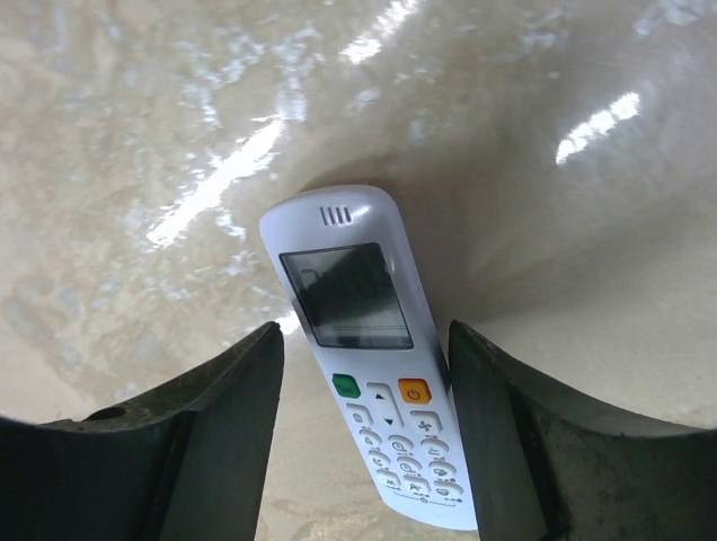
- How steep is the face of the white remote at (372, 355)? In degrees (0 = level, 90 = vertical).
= 9 deg
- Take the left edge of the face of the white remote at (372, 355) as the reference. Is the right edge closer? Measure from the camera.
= yes
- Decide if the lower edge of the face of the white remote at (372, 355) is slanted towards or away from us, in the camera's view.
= away
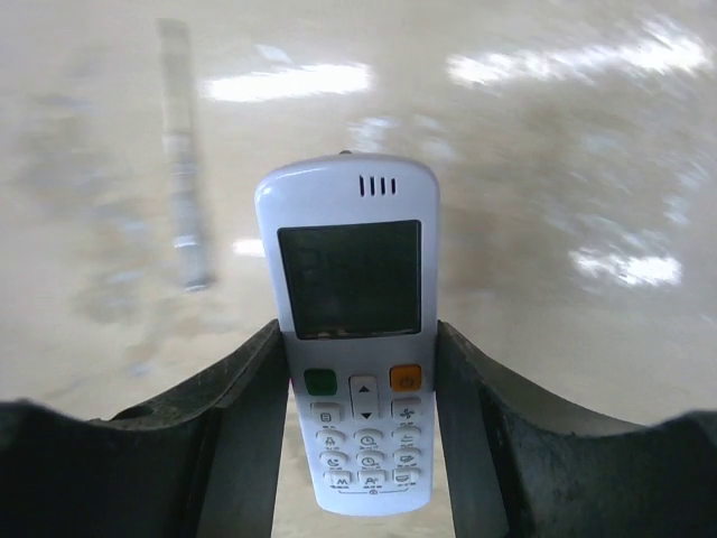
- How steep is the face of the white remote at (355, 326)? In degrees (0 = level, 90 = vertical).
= 22 deg
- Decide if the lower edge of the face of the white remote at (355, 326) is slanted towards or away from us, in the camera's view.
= away
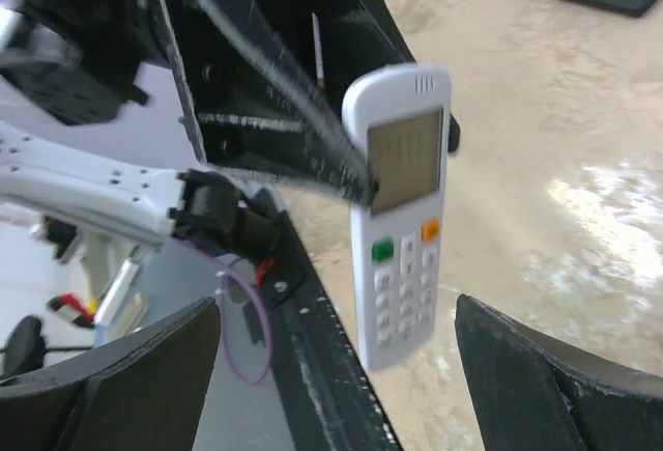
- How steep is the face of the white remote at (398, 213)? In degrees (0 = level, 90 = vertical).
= 86 deg
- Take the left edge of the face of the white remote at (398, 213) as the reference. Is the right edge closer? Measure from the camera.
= no
